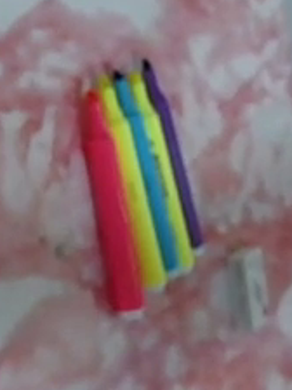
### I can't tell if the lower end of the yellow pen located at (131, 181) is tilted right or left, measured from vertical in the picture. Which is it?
Right

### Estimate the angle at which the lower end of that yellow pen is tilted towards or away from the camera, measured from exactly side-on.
Away by 8 deg

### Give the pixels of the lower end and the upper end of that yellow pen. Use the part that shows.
(158, 288) and (106, 75)

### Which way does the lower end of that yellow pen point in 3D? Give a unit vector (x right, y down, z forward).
(0.23, 0.96, 0.16)

